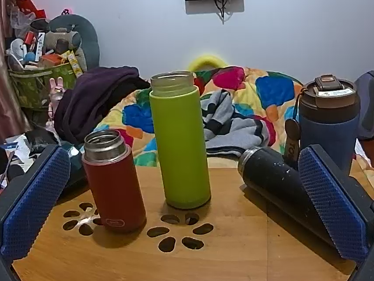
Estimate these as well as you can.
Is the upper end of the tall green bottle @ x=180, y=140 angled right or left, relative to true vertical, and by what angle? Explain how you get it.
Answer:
Ends: upper x=173, y=72; lower x=187, y=208
Axis, lower to upper (right, down, forward): (-0.08, -0.91, -0.39)
Up: (-0.11, -0.90, -0.43)
Result: Right by 2°
